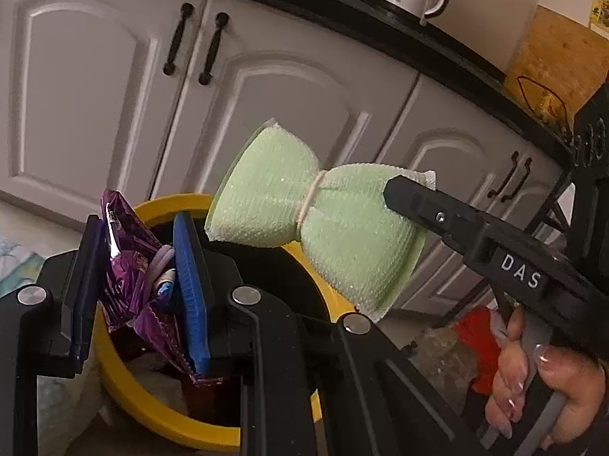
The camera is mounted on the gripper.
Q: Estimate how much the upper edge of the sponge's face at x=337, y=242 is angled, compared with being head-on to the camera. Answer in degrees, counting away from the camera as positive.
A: 6
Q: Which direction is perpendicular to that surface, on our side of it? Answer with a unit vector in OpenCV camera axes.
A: (-0.14, -0.14, -0.98)
